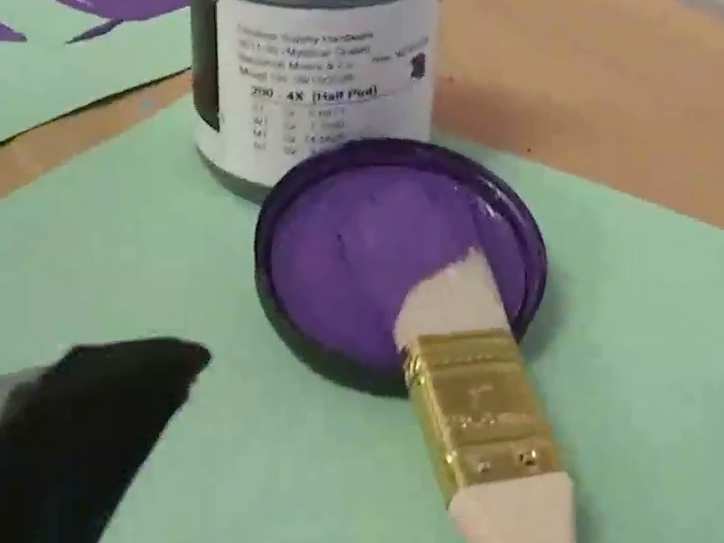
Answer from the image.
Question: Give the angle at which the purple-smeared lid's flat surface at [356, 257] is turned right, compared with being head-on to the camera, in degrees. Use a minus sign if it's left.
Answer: -1

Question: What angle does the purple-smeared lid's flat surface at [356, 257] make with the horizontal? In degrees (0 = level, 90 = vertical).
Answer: 13 deg

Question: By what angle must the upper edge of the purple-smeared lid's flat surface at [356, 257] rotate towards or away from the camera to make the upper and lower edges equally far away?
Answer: turn it 39 deg towards the camera

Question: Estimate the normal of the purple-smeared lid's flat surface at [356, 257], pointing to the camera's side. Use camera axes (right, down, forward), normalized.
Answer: [-0.01, -0.62, -0.79]

